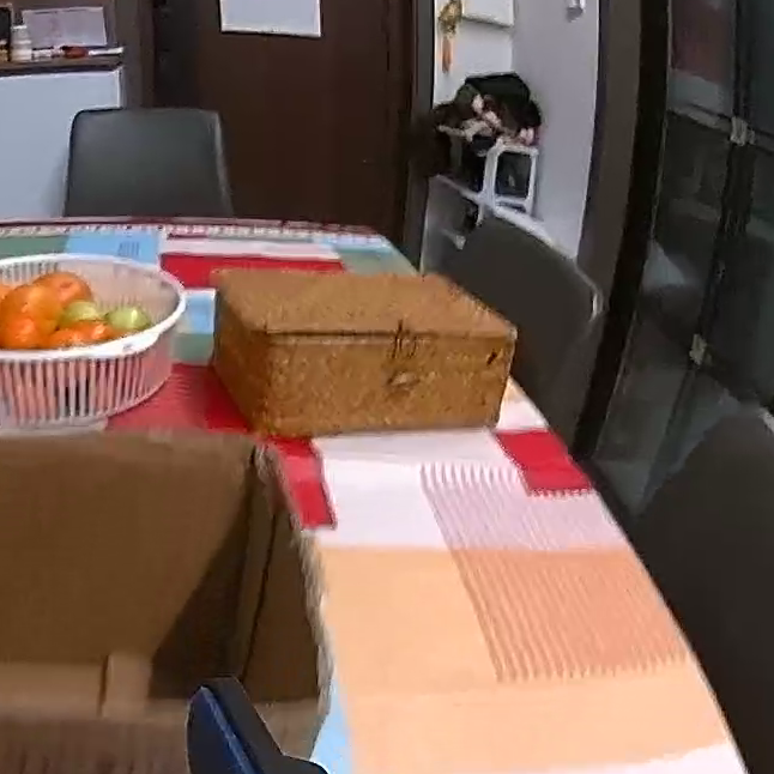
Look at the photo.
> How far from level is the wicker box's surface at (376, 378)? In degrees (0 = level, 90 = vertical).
88°.
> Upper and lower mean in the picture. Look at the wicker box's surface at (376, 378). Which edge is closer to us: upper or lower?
Upper.
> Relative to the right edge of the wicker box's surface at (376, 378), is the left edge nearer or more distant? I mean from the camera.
Nearer.
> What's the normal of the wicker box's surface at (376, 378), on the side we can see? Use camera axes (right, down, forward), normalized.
x=0.42, y=0.43, z=-0.80
